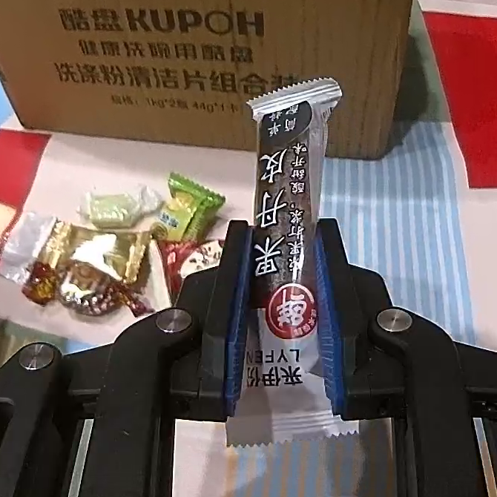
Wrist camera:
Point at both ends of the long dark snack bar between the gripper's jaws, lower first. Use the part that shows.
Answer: x=282, y=448 and x=290, y=78
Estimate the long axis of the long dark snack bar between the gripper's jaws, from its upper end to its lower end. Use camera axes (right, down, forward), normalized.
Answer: x=-0.06, y=0.93, z=-0.36
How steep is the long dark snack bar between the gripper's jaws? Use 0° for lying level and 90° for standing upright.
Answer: 8 degrees
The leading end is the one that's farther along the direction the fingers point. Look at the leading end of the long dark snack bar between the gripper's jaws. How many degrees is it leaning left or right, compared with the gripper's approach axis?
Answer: 2 degrees right
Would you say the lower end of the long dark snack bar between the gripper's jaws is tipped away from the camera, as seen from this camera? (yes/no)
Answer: no
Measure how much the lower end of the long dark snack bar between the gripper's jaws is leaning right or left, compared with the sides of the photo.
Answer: 1 degree left
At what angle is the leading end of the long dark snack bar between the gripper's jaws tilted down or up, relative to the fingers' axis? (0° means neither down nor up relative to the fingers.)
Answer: 36 degrees up
